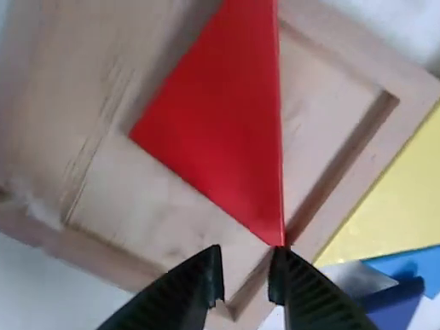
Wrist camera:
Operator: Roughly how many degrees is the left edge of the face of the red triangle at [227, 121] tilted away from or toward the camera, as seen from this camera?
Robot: away by 10°
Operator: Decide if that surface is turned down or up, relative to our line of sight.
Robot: down
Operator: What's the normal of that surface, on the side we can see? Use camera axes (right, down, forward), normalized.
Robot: [-0.19, 0.35, -0.92]
